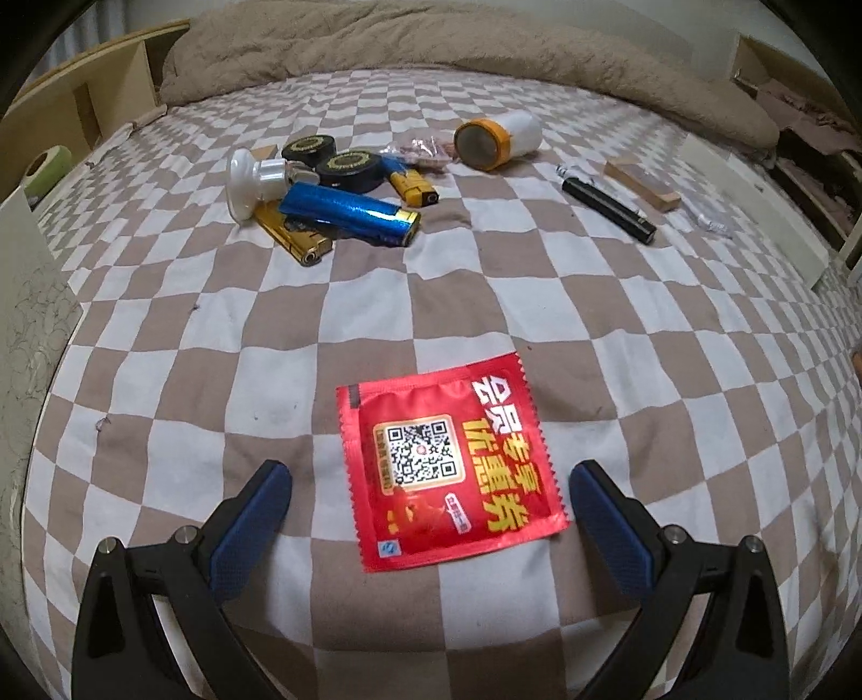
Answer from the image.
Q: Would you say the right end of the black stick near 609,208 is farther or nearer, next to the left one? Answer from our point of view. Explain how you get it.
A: Ends: right 653,239; left 562,179
Axis, left to right (right, down, forward): [0.62, 0.66, -0.43]
Result: Nearer
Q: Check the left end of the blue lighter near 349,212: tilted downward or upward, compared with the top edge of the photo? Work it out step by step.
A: Ends: left 282,195; right 415,233
Result: Up
